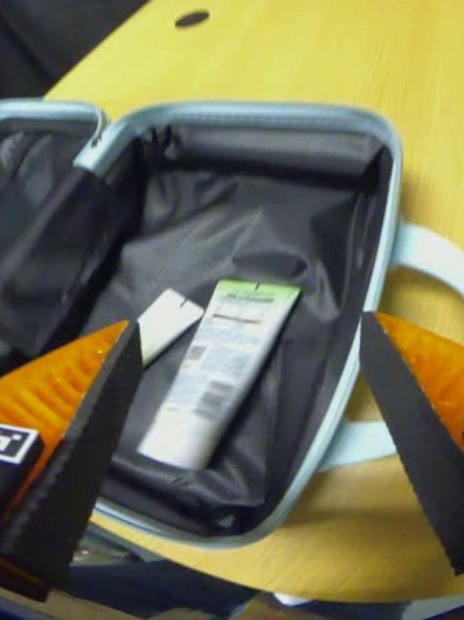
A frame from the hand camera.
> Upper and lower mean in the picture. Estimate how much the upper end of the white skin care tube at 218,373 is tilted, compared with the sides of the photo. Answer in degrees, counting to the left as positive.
-26
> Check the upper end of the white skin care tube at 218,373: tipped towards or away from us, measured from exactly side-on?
Away.
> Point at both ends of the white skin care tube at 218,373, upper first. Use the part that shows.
262,275 and 170,467
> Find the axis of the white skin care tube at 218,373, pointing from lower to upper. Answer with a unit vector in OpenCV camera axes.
x=0.35, y=-0.87, z=0.34
